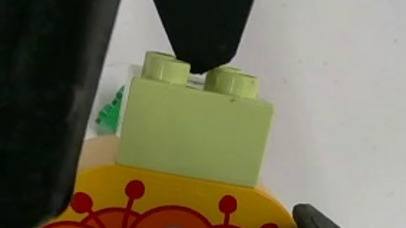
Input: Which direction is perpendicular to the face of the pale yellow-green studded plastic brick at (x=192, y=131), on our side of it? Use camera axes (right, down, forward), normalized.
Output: [0.15, 0.14, -0.98]
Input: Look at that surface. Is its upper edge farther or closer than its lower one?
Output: Closer
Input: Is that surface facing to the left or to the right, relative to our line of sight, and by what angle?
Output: 8 degrees to the right
